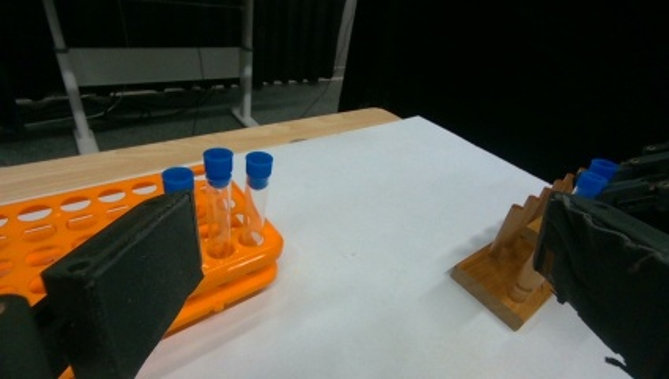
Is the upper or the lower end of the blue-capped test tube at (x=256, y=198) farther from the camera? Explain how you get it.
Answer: Ends: lower (x=251, y=245); upper (x=260, y=151)
Axis, upper to lower (right, down, forward): [-0.21, 0.79, 0.58]
Result: lower
